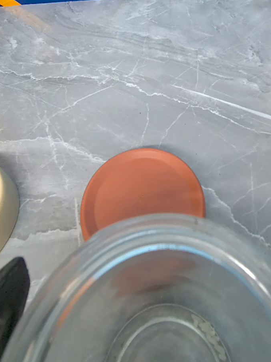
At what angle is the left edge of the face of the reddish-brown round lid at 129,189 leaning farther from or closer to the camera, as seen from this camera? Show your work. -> Normal (right, down, forward): (-0.03, -0.45, -0.89)
Result: 3 deg farther
